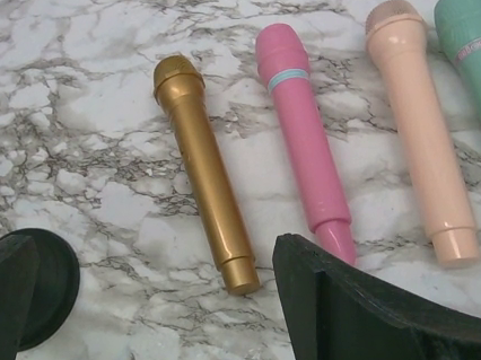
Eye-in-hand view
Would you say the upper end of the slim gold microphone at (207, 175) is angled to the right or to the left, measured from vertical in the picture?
left
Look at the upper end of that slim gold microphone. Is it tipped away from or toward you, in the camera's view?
away
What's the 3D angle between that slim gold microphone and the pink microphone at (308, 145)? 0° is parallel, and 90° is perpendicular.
8 degrees
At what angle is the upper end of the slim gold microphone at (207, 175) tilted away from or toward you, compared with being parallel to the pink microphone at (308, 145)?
2 degrees away
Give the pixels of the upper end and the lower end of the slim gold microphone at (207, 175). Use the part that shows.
(170, 56) and (245, 294)
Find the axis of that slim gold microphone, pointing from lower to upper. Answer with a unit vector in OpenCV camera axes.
(-0.30, -0.83, 0.47)
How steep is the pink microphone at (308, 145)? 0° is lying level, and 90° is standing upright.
4 degrees
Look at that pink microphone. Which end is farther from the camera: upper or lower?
upper
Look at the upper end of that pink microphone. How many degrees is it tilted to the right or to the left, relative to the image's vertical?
16 degrees left
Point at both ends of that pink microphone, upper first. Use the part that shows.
(273, 24) and (342, 267)
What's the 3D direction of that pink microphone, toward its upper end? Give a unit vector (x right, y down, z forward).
(-0.17, -0.88, 0.45)
